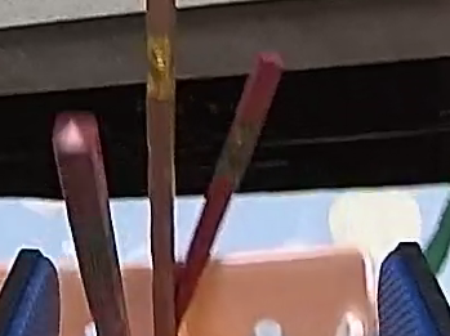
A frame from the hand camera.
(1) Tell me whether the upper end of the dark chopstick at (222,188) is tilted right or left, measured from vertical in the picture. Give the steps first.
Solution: Ends: upper (272,52); lower (171,323)
Result: right
